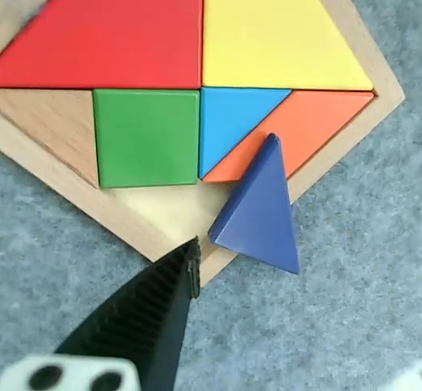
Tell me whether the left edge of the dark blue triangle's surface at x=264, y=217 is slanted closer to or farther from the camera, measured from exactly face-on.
Closer to the camera.
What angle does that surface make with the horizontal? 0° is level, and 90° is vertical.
1°.
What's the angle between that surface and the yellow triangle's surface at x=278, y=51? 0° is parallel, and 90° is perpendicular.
1°.
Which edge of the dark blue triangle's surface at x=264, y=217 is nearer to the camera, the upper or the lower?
The upper edge.
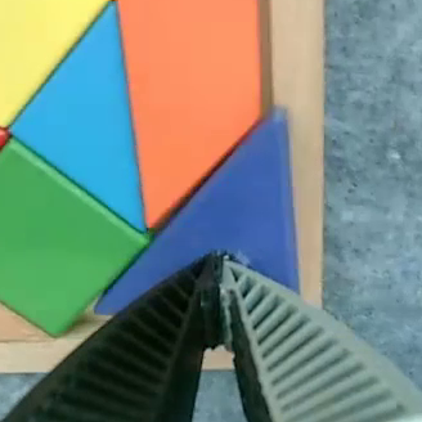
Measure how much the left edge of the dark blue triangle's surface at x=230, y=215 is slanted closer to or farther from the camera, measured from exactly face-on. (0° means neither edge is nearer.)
Farther from the camera by 5°.
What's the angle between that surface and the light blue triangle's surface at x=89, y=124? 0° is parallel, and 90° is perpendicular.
4°.
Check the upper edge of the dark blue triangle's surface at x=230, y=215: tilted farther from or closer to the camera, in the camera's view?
Closer to the camera.
